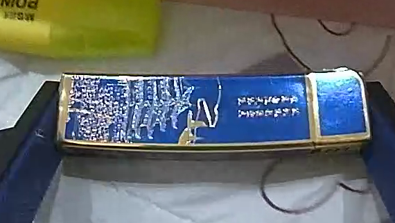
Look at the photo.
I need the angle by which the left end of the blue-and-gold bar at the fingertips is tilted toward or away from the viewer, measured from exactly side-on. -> 2° away
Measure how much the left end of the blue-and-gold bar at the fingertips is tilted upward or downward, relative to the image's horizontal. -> 2° down
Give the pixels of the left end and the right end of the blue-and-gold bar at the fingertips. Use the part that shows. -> (57, 116) and (368, 103)
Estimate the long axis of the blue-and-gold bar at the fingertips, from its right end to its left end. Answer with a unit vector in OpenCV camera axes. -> [-1.00, 0.04, 0.06]
